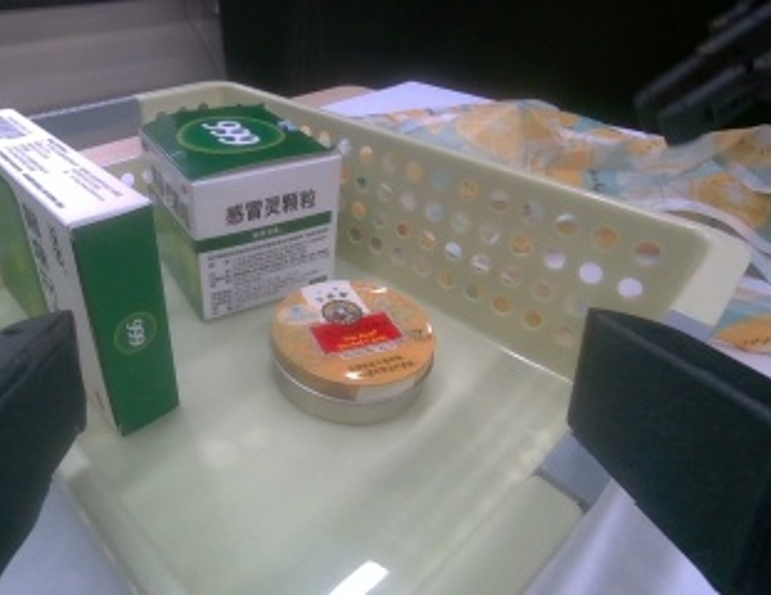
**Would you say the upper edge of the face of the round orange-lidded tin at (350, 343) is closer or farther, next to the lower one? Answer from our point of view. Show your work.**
Normal (right, down, forward): [0.13, -0.79, -0.60]
Result: Farther

